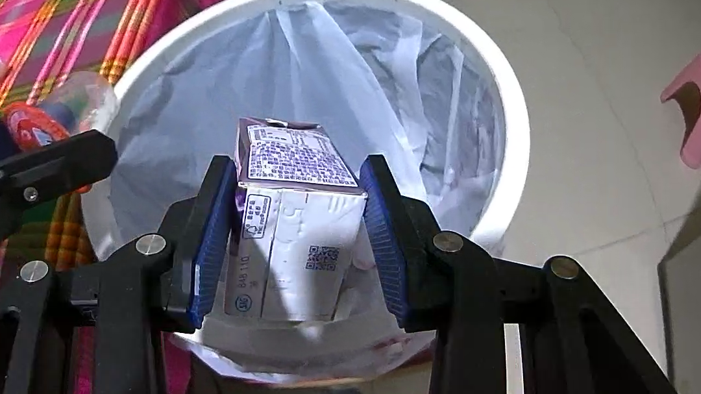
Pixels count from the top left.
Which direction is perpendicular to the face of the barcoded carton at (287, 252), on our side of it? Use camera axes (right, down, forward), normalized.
(0.23, 0.44, -0.87)
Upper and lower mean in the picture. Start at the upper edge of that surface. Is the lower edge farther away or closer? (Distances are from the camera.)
Farther away
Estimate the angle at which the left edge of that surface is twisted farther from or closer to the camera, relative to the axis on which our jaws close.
5 deg closer to the camera
